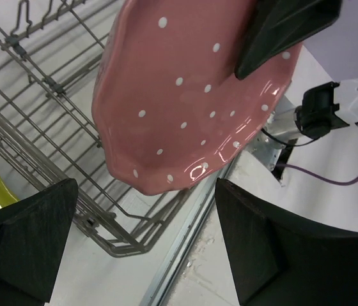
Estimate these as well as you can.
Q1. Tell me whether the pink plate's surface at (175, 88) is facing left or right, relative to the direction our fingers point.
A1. Right

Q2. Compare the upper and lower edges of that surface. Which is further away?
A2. The lower edge

